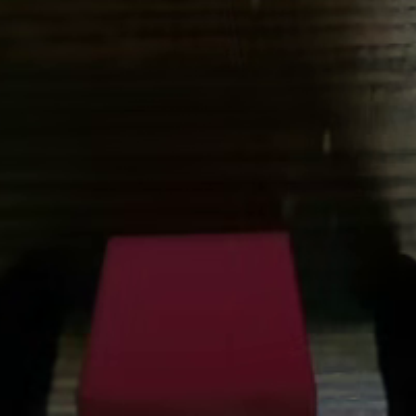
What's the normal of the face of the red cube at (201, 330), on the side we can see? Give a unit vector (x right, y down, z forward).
[-0.02, -0.77, -0.64]

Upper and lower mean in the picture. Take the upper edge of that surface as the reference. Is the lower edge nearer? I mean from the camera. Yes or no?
Yes

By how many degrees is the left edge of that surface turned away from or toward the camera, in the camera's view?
2° away

